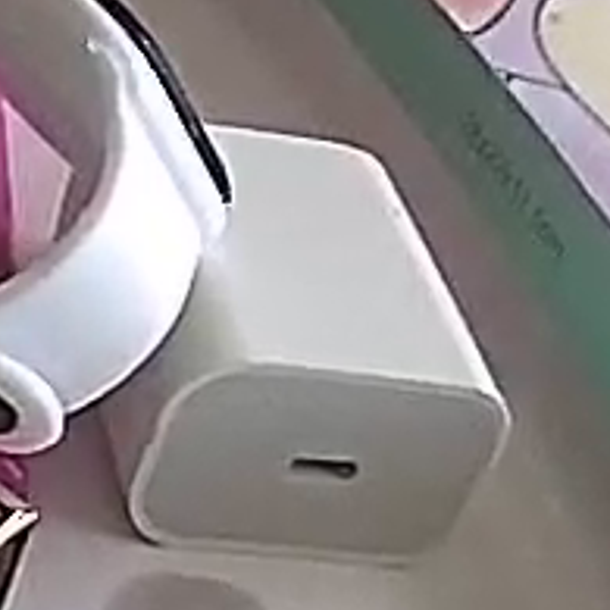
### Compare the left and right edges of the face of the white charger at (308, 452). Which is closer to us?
The left edge.

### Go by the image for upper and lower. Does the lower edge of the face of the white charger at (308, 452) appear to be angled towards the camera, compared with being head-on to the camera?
No.

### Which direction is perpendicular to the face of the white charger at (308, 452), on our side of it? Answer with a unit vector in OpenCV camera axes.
[0.30, 0.64, -0.71]

